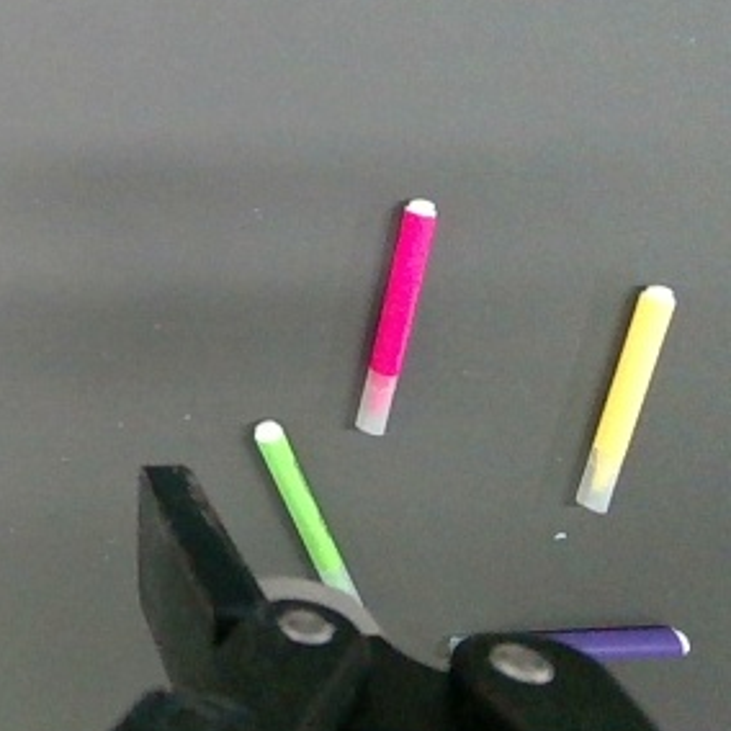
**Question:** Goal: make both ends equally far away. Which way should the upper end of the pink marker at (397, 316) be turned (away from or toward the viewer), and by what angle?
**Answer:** turn it away from the viewer by 19 degrees

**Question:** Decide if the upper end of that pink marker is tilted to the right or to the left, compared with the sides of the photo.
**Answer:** right

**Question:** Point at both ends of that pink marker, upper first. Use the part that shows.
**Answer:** (424, 200) and (368, 433)

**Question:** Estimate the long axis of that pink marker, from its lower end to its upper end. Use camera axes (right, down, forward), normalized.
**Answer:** [0.23, -0.90, -0.37]

